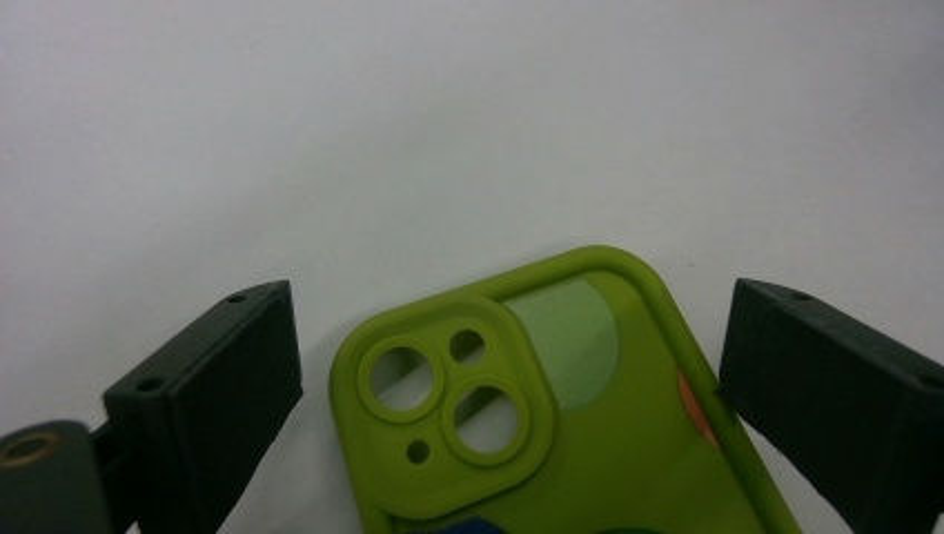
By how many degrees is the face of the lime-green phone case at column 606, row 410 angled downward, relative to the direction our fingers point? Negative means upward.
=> -41
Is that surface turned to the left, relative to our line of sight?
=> No.
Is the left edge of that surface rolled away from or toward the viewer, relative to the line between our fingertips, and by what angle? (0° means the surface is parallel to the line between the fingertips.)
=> 4 degrees toward the viewer.
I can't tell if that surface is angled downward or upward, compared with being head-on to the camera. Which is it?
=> Upward.
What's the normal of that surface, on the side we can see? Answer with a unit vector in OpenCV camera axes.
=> [0.07, -0.40, -0.91]
